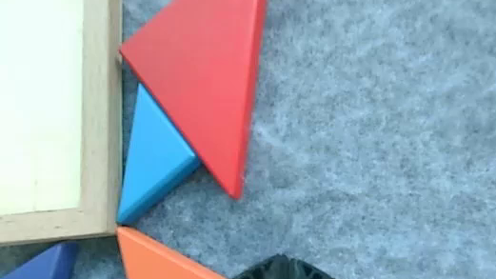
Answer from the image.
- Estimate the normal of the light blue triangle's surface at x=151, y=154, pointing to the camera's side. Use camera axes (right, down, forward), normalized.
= (-0.36, -0.25, -0.90)
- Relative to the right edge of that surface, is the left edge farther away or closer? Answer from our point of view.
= farther away
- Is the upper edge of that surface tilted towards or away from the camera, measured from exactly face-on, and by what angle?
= away by 14 degrees
